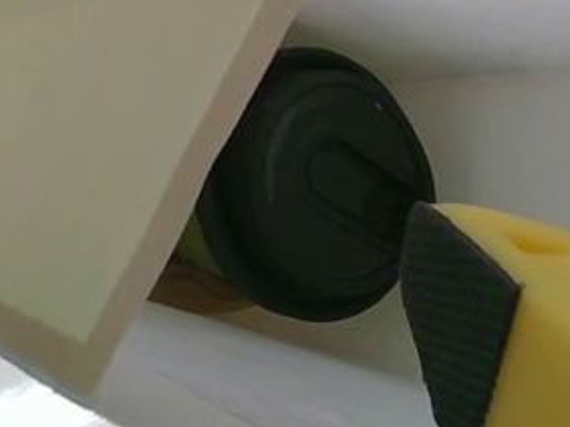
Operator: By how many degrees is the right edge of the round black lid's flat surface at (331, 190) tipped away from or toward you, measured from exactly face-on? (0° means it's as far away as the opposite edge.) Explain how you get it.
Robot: Normal (right, down, forward): (0.58, 0.02, -0.82)
Result: 38° away from me
